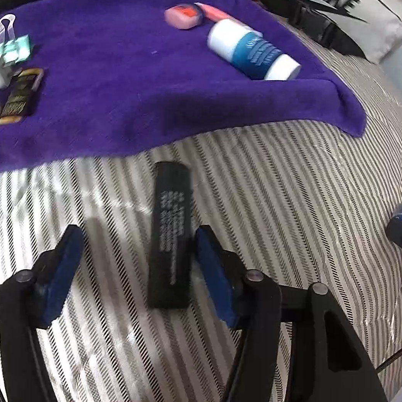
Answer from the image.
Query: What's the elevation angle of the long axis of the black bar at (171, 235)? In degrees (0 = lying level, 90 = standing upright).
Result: 5°
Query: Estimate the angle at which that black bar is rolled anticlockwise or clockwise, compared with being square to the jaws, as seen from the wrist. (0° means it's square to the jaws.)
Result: 5° clockwise
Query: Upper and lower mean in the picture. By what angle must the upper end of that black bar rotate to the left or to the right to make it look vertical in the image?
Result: turn it 3° left
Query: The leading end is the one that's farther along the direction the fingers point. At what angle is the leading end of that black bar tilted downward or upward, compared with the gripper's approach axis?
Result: 52° up
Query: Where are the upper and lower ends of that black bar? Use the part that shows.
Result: (174, 161) and (166, 309)
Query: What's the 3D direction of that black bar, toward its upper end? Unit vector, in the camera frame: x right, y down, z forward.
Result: x=-0.01, y=-0.97, z=0.26
